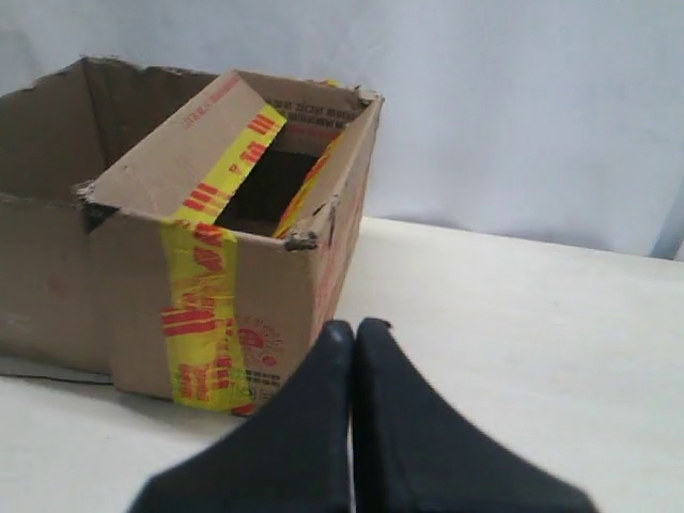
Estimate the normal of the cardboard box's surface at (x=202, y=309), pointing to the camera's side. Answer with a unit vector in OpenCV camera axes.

(-0.17, 0.59, -0.79)

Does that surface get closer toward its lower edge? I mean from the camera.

no

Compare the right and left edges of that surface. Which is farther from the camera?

left

